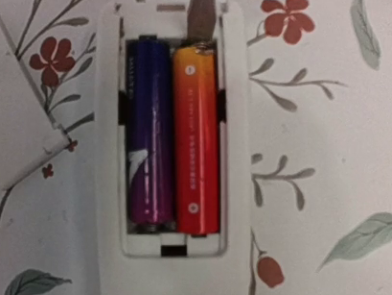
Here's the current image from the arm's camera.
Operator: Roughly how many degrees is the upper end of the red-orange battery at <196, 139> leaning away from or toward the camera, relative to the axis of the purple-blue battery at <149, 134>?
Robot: 1° toward
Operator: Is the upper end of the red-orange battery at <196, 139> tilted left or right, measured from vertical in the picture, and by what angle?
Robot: 1° left
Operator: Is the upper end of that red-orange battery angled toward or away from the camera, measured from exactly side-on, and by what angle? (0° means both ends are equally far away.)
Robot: 6° away
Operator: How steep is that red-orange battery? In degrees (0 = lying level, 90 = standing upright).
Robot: 0°
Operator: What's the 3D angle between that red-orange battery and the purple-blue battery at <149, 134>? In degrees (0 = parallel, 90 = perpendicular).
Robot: 2°
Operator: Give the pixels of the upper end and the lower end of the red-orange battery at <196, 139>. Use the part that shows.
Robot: <194, 44> and <197, 235>
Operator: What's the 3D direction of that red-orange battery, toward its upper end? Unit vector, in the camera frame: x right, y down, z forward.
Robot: x=-0.01, y=-1.00, z=0.07
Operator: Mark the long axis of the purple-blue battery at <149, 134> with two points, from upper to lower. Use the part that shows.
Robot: <152, 37> and <149, 231>
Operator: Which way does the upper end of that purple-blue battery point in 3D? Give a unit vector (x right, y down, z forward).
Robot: x=0.01, y=-1.00, z=0.09
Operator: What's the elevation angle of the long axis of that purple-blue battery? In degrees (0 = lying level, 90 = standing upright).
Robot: 2°
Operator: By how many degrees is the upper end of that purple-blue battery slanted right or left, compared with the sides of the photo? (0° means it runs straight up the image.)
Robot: 1° right
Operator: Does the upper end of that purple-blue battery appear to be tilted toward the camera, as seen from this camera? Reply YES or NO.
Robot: NO
